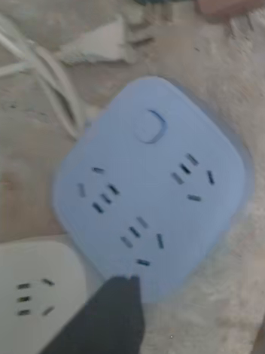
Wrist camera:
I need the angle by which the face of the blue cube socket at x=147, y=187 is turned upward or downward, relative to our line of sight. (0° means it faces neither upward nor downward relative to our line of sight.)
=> 2° downward
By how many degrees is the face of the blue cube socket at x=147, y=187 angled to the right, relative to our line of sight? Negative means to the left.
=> -24
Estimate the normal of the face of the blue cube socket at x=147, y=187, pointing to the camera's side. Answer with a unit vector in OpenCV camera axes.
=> (-0.43, 0.02, -0.90)
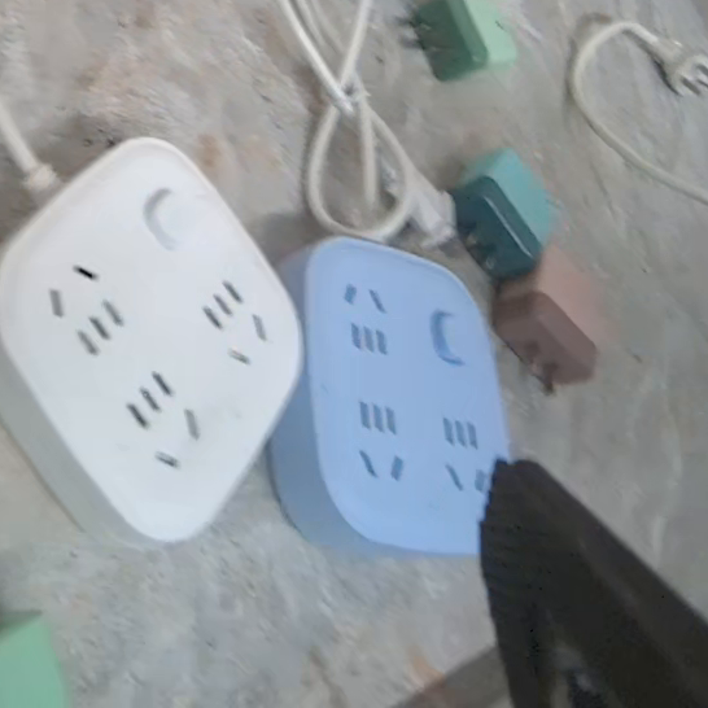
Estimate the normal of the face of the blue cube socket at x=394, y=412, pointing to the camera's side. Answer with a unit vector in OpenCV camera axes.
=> (0.69, -0.22, -0.69)
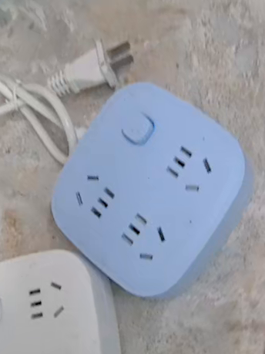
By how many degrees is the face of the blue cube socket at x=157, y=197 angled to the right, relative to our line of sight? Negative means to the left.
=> -20
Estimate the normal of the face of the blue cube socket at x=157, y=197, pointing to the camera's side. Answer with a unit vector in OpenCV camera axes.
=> (-0.39, -0.24, -0.89)
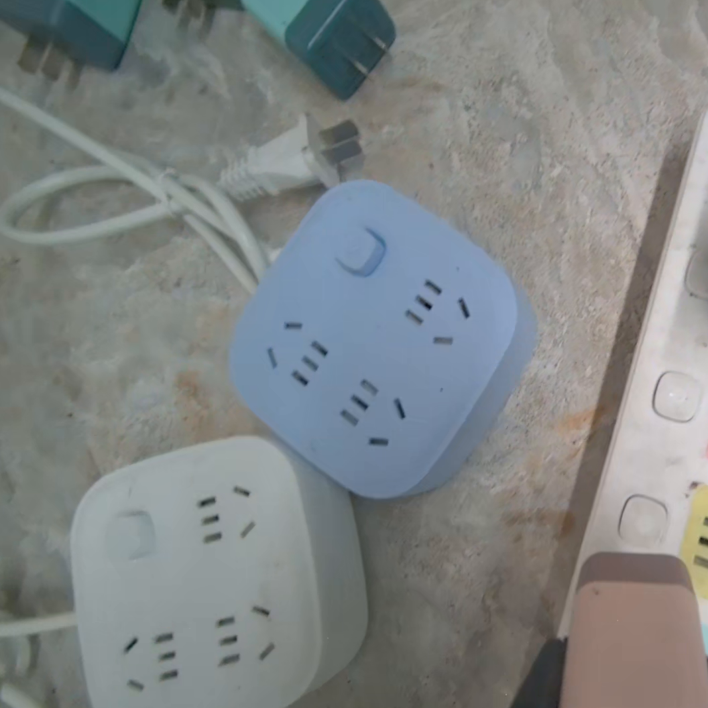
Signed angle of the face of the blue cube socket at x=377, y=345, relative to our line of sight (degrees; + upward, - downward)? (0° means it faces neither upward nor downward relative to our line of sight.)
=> 12
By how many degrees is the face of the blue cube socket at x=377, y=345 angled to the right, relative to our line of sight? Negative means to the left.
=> -34
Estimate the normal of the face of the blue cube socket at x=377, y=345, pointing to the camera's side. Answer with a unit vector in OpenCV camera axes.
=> (-0.58, -0.16, -0.80)
